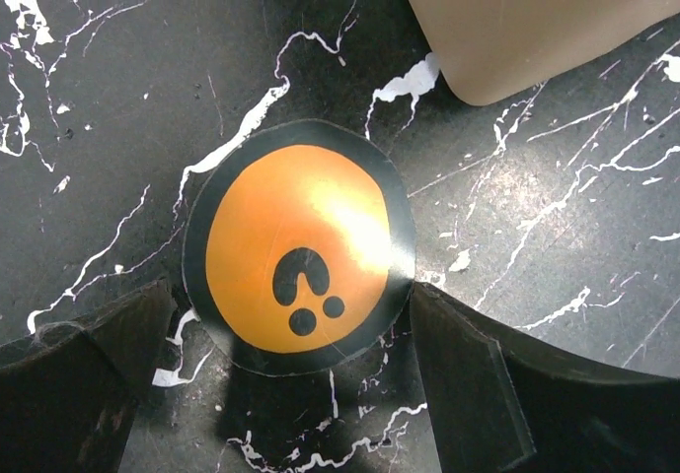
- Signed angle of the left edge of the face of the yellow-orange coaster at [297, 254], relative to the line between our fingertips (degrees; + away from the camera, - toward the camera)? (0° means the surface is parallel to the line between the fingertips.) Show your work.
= Normal (right, down, forward): [0.08, -0.04, -1.00]
Line between the fingertips: [1.00, -0.01, 0.08]
Result: 0
